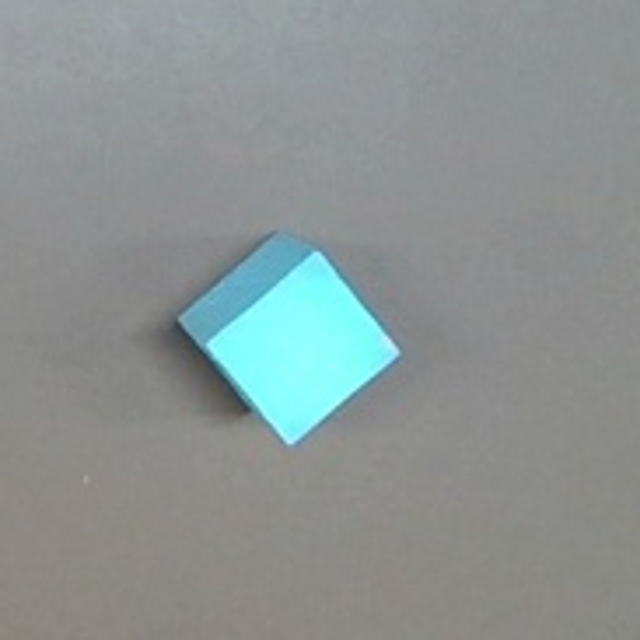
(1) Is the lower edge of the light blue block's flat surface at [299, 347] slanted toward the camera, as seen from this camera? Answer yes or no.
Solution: no
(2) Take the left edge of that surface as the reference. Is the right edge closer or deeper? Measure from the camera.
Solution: deeper
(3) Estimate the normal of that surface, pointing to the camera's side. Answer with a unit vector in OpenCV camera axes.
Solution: (0.29, 0.19, -0.94)
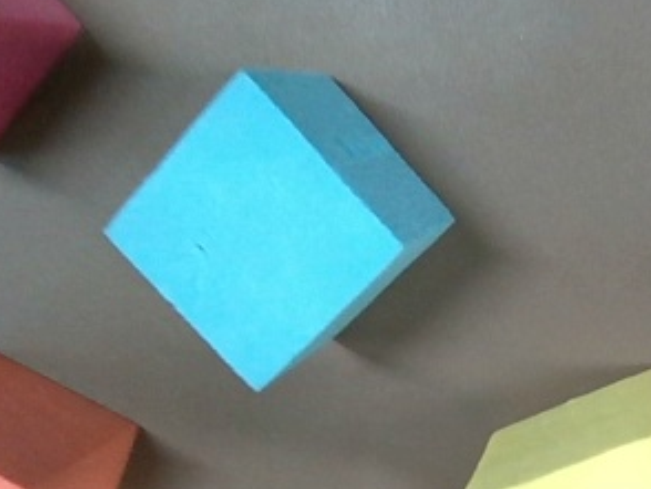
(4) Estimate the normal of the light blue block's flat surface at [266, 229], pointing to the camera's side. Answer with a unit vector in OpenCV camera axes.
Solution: (-0.38, 0.16, -0.91)
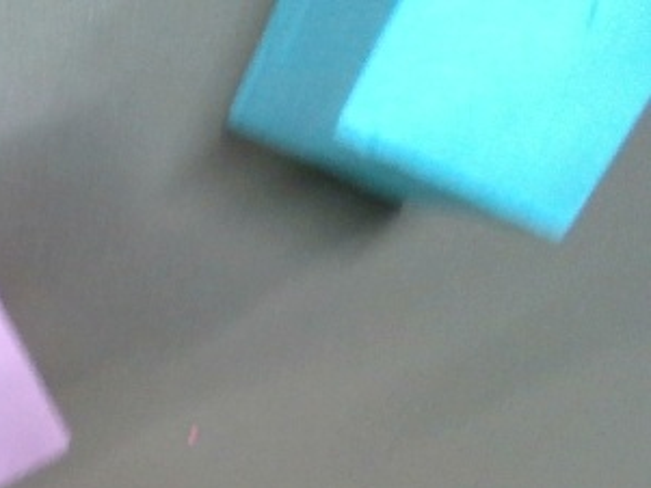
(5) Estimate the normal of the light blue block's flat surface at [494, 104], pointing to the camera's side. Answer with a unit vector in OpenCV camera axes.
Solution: (0.44, 0.19, -0.88)
